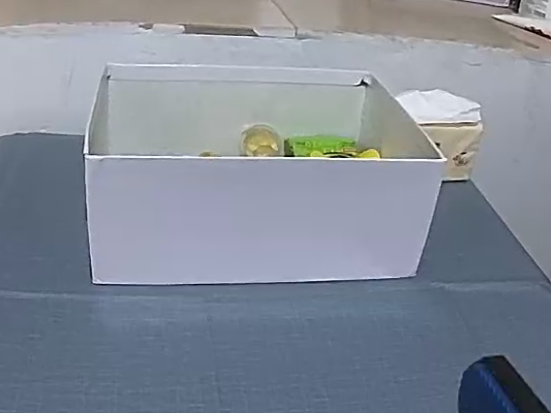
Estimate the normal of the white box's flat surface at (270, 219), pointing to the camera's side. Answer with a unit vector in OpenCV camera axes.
(0.18, 0.56, -0.81)
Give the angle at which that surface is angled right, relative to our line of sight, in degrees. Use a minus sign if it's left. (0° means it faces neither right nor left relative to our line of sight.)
12
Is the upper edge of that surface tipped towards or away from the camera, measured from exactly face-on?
towards
